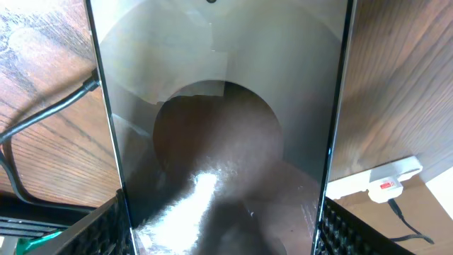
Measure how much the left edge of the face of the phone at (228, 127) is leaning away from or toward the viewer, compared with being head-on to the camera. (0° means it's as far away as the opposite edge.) 3° away
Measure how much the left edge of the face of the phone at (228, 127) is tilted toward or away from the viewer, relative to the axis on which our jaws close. 3° away
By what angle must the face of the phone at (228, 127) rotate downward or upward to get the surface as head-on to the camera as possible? turn it 19° up
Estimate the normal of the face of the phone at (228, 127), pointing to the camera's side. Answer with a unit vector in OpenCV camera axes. x=-0.06, y=0.32, z=-0.95
